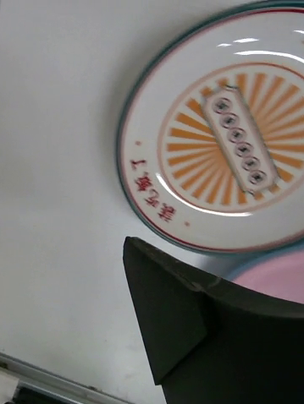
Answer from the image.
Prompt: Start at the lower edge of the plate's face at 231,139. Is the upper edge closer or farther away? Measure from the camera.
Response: closer

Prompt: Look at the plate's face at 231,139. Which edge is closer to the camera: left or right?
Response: the left edge

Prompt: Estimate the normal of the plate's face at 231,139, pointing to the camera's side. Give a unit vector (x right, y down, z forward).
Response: (0.10, 0.38, -0.92)

